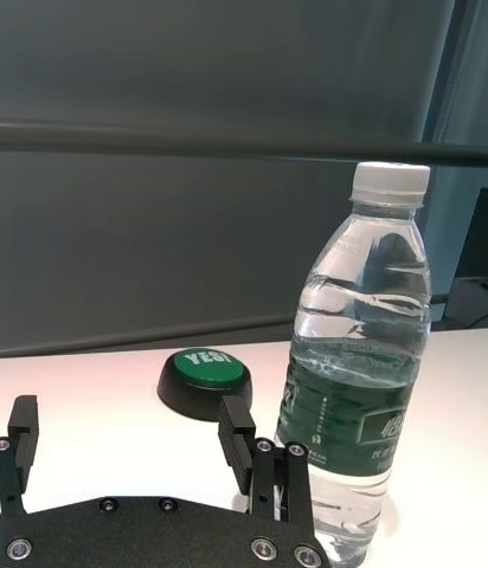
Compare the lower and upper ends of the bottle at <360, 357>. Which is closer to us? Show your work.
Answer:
Ends: lower <332, 564>; upper <385, 162>
Axis, upper to lower (right, down, forward): (-0.07, 0.98, 0.17)
Result: upper
